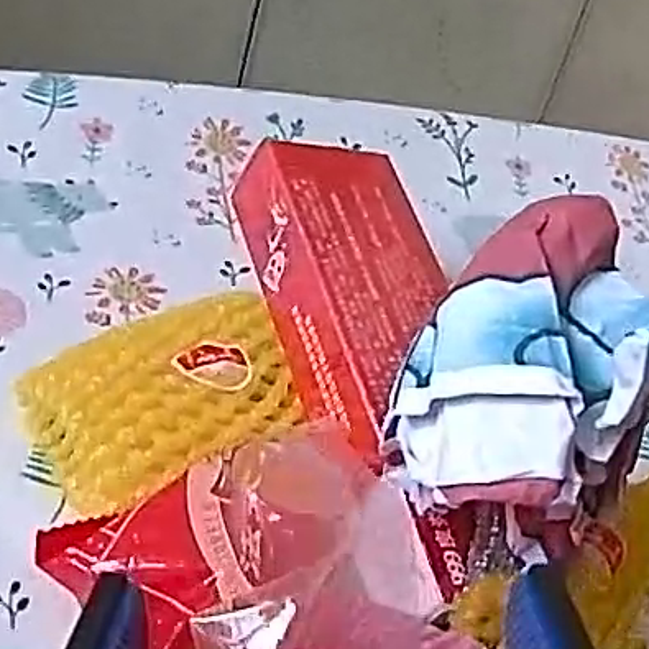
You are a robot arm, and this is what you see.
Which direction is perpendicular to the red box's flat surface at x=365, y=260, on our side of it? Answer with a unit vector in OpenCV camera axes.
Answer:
x=0.35, y=-0.61, z=-0.71
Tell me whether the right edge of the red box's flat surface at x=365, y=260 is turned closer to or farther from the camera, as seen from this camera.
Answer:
farther from the camera
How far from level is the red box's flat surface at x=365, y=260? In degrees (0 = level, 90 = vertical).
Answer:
10 deg
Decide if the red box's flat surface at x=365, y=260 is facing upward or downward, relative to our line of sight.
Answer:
upward
